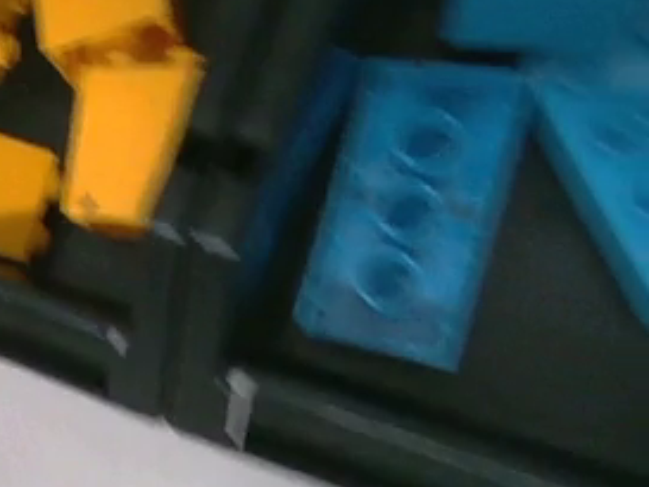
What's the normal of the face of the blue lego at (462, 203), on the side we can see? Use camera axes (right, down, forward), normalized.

x=-0.03, y=-0.15, z=-0.99

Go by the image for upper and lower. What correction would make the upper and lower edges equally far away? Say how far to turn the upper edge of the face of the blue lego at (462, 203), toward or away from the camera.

Turn it toward the camera by 11°.

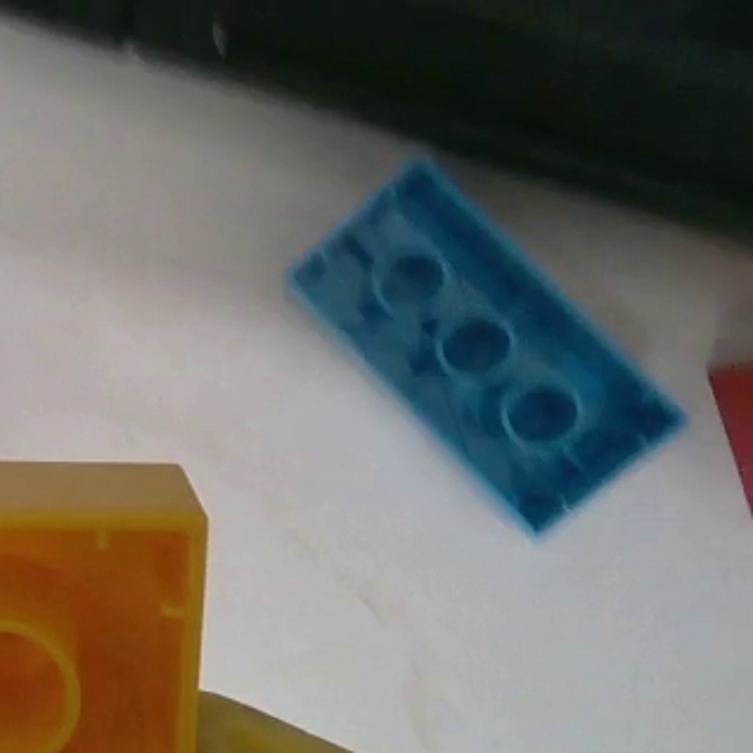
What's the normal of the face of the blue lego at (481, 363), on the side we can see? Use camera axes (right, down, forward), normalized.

x=0.10, y=0.00, z=-0.99

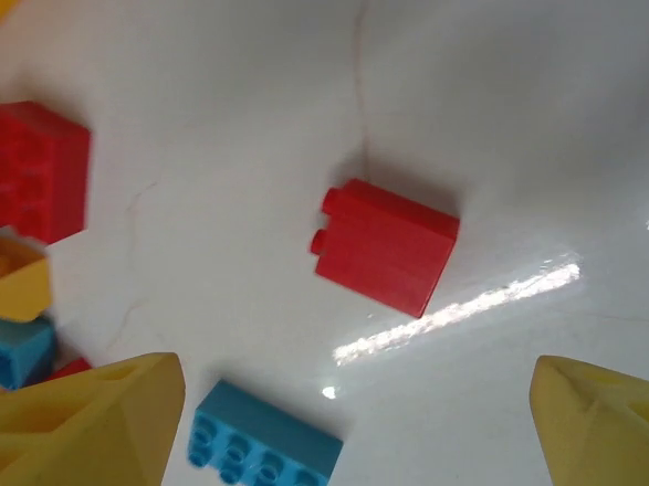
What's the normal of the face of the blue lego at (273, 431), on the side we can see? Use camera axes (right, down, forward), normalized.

x=0.24, y=-0.80, z=-0.55

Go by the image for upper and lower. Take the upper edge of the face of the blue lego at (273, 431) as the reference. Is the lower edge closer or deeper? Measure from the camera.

Closer.

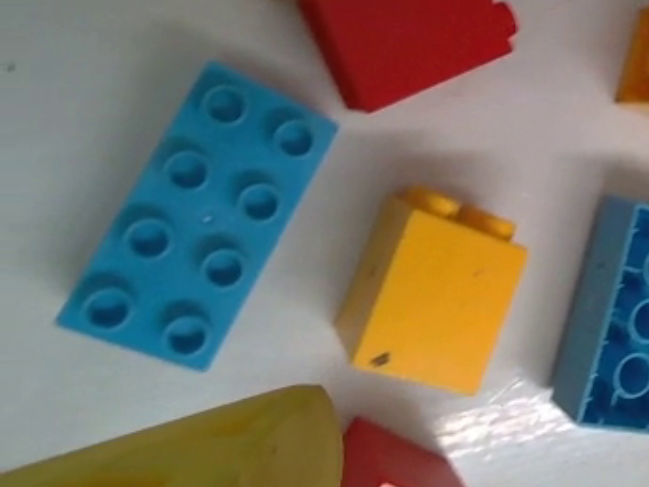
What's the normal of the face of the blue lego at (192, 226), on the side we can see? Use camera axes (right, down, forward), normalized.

x=0.13, y=0.17, z=-0.98

